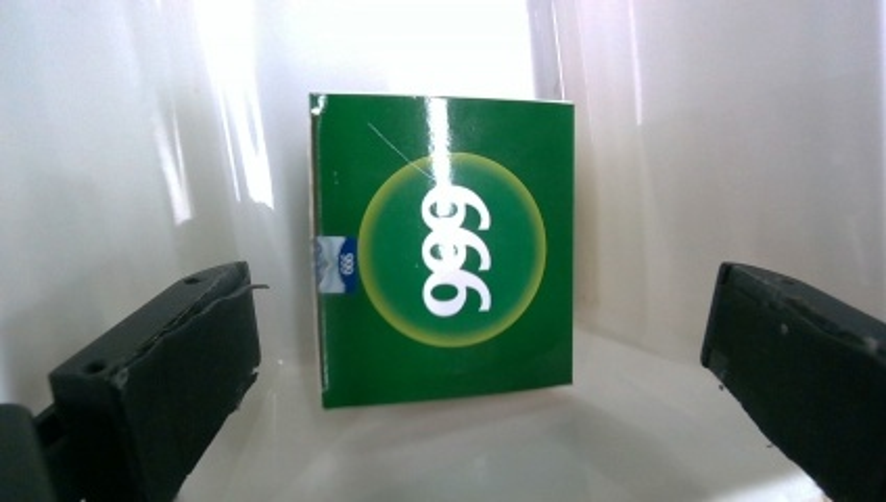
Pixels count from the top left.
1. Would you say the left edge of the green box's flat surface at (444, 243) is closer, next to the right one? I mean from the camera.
yes
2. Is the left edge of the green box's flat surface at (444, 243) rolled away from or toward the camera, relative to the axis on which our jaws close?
toward the camera
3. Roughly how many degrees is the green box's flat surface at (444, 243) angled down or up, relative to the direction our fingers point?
14° up
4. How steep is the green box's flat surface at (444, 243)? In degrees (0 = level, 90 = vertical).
1°
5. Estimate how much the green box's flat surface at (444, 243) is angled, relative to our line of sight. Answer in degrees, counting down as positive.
4
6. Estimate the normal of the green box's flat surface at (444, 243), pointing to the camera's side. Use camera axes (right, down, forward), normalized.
[0.21, 0.08, -0.98]
